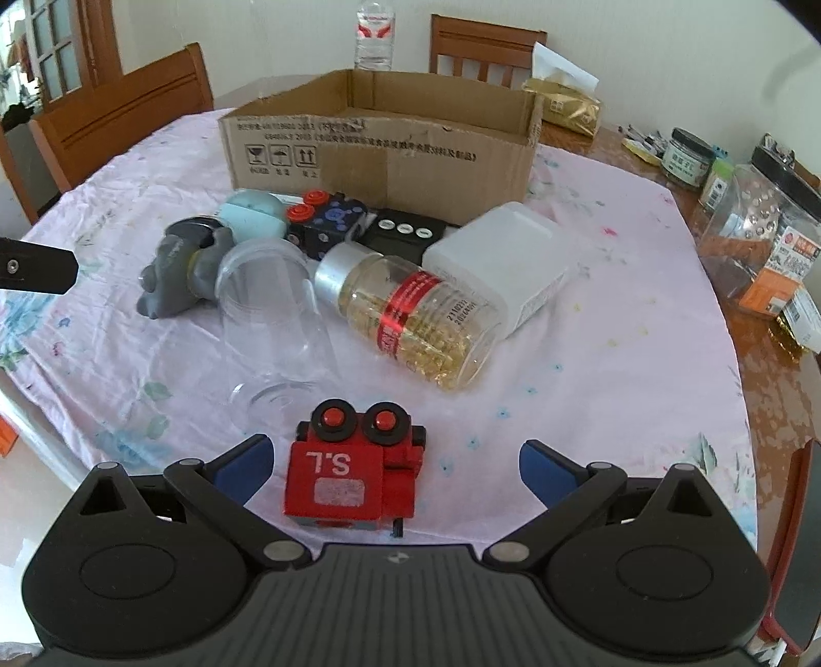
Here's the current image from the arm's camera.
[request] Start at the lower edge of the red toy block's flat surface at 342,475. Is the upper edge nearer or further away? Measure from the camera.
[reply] Further away.
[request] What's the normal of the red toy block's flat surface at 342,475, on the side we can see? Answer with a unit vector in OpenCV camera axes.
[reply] (0.08, -0.57, -0.82)
